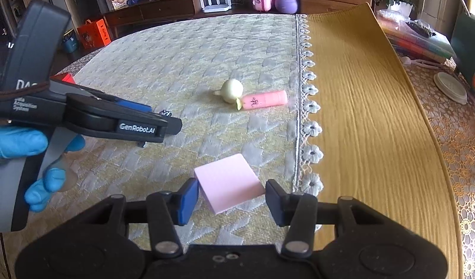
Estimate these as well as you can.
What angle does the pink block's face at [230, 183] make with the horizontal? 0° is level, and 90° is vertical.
11 deg
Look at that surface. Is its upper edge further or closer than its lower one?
further
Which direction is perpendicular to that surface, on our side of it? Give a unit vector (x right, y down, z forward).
[0.07, -0.70, -0.71]
